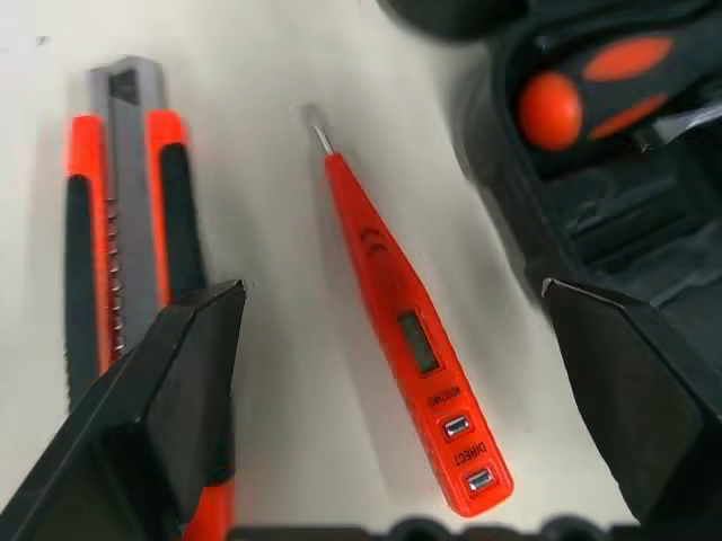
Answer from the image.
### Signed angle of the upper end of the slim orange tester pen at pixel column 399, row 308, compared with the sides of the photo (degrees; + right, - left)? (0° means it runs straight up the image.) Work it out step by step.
Ends: upper column 315, row 125; lower column 491, row 509
Result: -25

